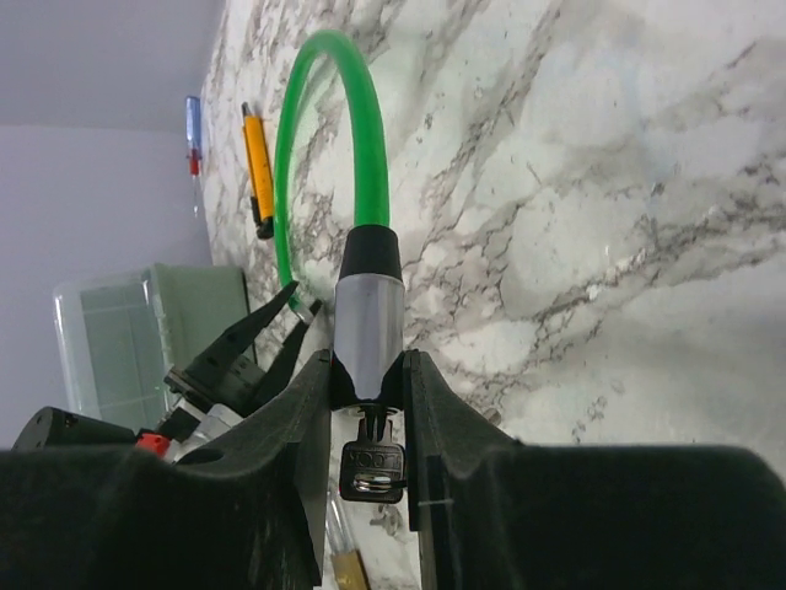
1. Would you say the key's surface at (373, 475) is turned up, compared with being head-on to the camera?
Yes
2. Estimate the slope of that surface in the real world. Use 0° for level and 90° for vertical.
80°
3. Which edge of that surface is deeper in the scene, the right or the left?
Right
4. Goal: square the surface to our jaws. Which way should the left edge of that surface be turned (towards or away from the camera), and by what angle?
Turn it 13° away from the camera
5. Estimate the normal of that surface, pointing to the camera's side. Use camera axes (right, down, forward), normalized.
x=0.21, y=-0.54, z=-0.81
